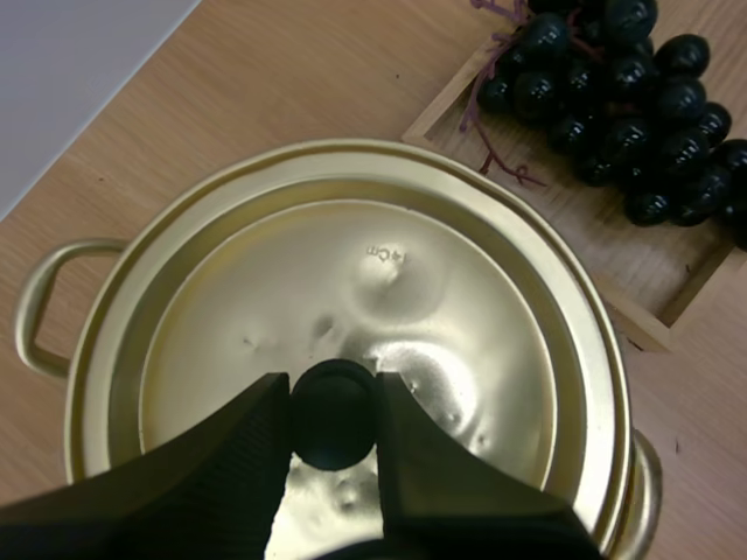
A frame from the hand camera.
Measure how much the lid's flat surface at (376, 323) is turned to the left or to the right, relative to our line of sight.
Left by 3°
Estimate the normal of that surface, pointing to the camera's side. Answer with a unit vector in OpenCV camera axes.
x=-0.06, y=-0.07, z=-1.00
